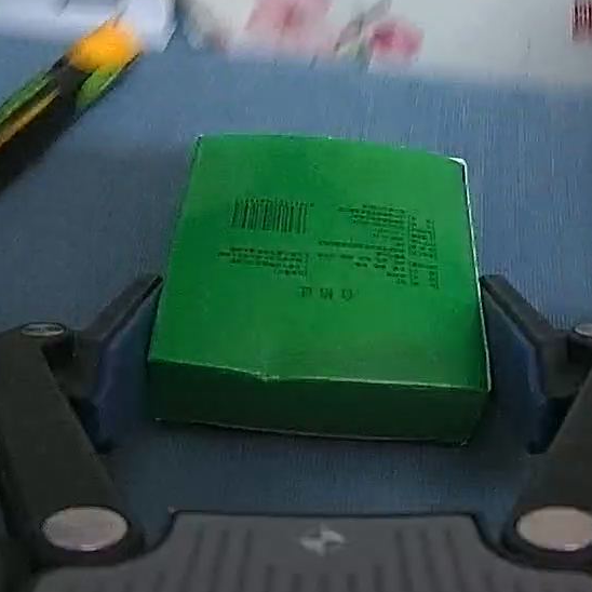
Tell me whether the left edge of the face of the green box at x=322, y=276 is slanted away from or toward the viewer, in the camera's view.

toward

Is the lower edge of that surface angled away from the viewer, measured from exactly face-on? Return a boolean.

false

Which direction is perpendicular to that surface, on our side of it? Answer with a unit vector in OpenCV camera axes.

(0.10, -0.53, -0.84)

